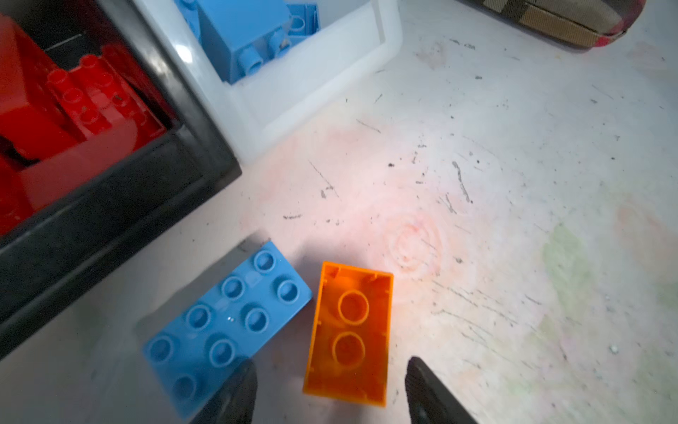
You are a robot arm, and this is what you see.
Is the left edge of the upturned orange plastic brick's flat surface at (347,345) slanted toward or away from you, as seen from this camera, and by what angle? 9 degrees toward
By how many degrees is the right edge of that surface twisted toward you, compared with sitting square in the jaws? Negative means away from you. -5
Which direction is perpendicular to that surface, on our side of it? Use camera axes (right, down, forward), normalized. (0.12, -0.39, -0.91)
